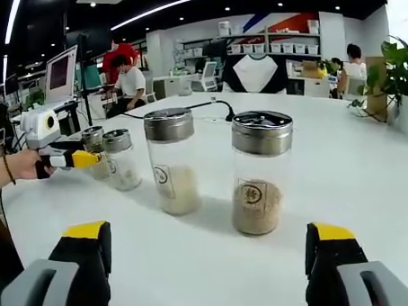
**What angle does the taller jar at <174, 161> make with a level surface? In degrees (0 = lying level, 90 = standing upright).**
87°

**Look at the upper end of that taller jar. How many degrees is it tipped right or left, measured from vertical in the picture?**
7° left

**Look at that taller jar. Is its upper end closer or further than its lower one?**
closer

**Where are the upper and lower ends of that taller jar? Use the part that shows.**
<168, 108> and <181, 214>

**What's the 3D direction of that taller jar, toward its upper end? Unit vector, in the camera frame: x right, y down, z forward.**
x=-0.05, y=-0.91, z=-0.40

